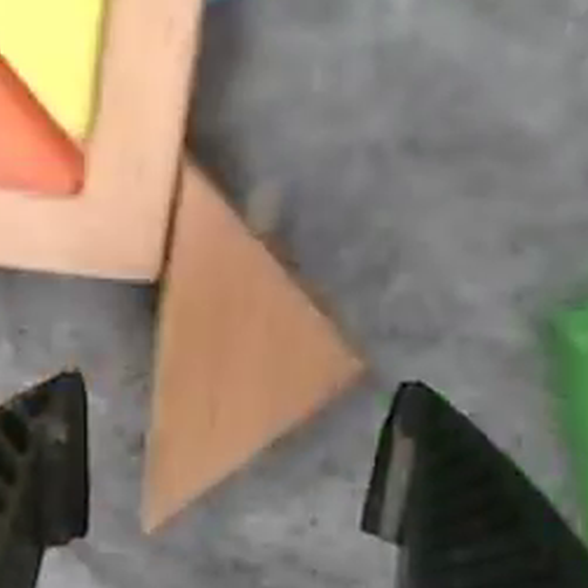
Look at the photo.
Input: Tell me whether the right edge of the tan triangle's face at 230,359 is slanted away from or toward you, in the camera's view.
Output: away
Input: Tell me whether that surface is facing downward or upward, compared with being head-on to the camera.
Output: down
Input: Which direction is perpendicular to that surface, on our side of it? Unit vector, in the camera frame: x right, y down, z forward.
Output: x=0.29, y=0.42, z=-0.86
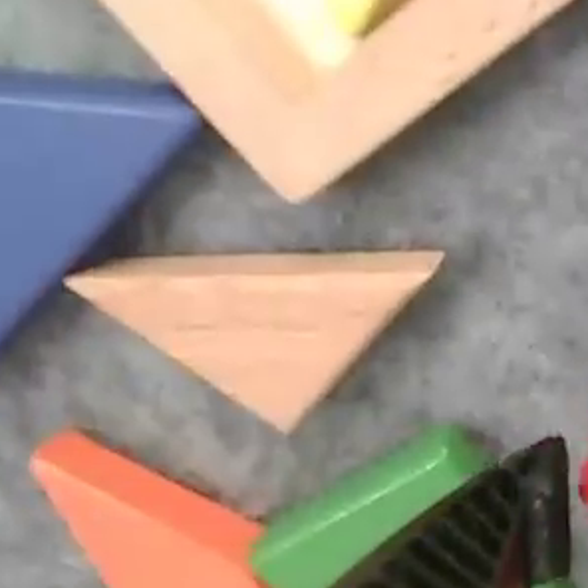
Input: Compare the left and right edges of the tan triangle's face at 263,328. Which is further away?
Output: left
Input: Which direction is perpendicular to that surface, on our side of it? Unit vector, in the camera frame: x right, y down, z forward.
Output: x=-0.39, y=0.43, z=-0.81
